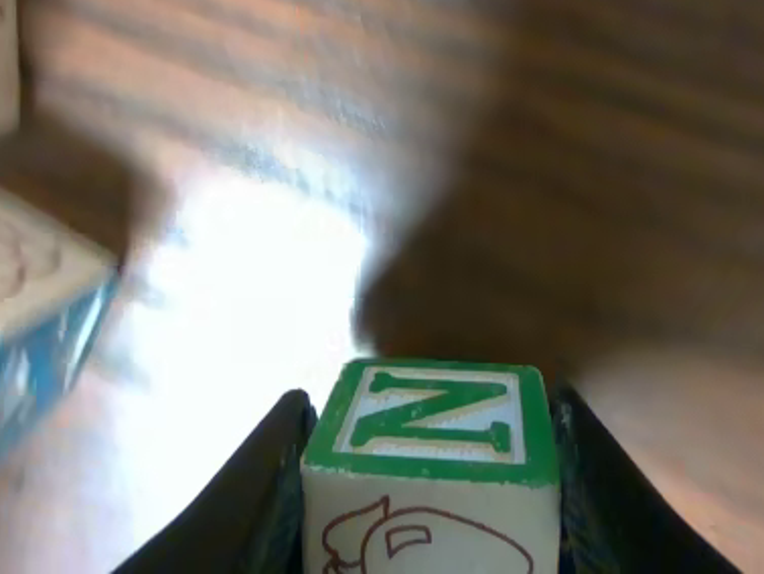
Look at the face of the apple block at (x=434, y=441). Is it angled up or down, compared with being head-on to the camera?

Up

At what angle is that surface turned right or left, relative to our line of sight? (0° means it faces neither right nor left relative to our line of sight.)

3° right

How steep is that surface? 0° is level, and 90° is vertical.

89°

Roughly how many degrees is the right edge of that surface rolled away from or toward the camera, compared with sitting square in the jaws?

1° away

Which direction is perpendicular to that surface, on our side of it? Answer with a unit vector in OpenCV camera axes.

(0.01, -0.92, -0.39)

